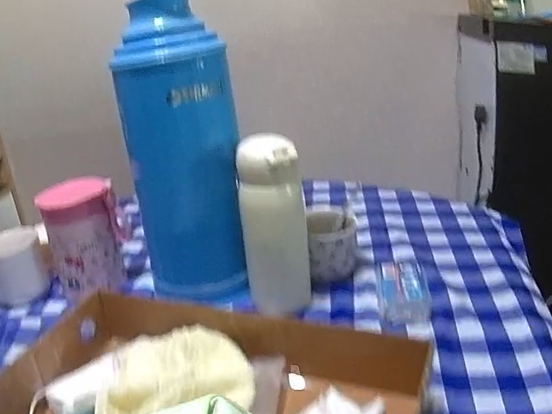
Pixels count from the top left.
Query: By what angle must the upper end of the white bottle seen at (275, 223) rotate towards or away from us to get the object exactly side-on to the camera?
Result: turn it away from us by 24°
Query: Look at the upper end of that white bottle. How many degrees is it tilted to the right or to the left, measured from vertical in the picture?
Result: left by 5°
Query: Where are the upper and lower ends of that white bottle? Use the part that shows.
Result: (265, 133) and (282, 314)
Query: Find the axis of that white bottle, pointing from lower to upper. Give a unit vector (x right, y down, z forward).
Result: x=-0.08, y=-0.93, z=-0.37
